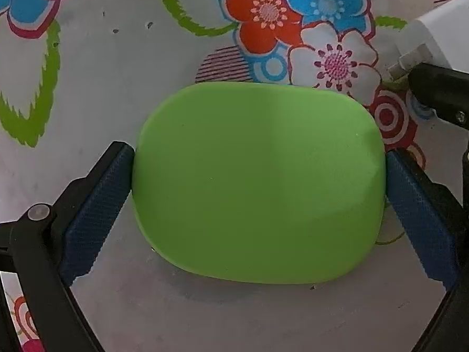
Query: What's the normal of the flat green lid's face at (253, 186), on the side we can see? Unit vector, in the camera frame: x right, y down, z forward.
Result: x=-0.06, y=0.03, z=-1.00
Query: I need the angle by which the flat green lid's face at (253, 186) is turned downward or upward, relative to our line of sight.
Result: down by 4°
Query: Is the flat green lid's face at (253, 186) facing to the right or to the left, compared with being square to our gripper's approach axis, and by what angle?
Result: 0°
